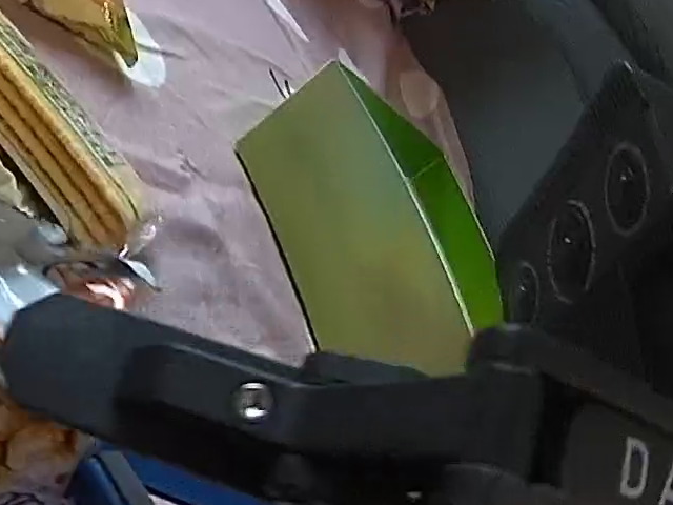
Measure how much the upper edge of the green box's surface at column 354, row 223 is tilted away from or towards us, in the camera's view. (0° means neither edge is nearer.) 7° away from us
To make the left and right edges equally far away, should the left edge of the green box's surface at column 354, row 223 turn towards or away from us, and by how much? turn it 23° towards us
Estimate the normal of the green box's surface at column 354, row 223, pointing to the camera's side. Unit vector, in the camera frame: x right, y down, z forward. x=-0.42, y=-0.09, z=-0.90
